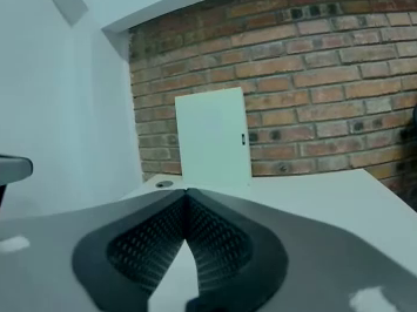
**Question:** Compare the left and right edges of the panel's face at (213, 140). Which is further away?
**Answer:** Left.

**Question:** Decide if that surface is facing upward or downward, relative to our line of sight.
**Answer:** Down.

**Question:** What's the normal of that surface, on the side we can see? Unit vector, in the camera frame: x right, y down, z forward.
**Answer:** [-0.30, 0.28, -0.91]

